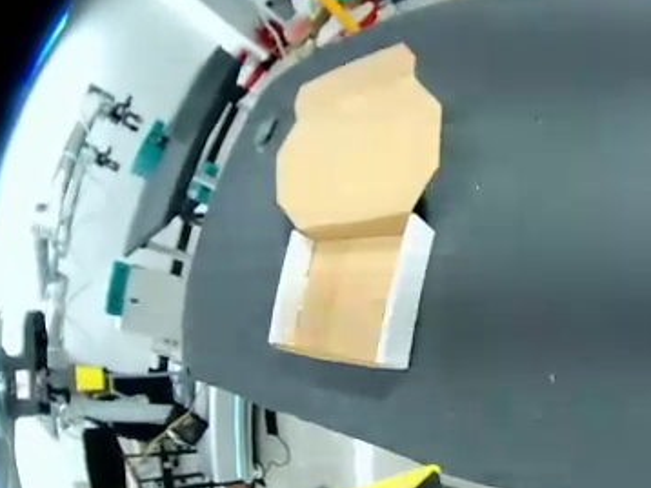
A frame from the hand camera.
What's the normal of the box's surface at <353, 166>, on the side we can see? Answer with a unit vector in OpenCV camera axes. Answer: [-0.75, 0.13, -0.65]
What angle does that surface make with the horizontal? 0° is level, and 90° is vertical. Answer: 27°.
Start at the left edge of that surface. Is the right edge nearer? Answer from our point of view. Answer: Yes.
